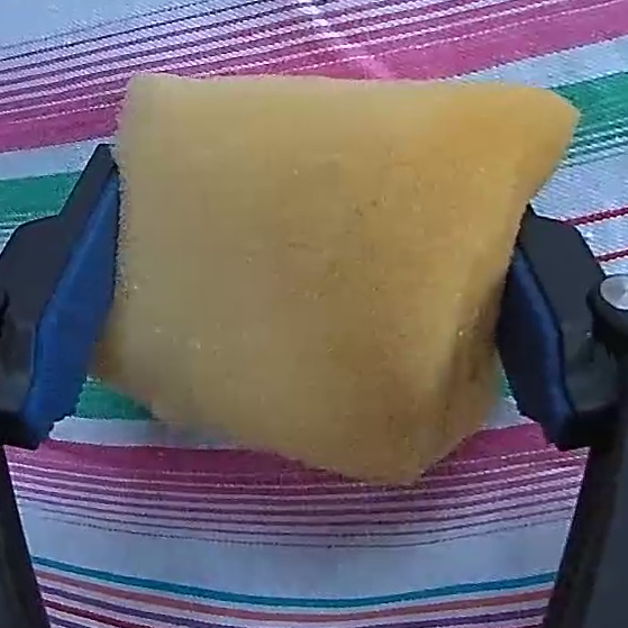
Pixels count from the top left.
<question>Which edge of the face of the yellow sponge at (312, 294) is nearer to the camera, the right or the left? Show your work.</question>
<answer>Normal (right, down, forward): [-0.34, 0.14, -0.93]
Result: Right.</answer>
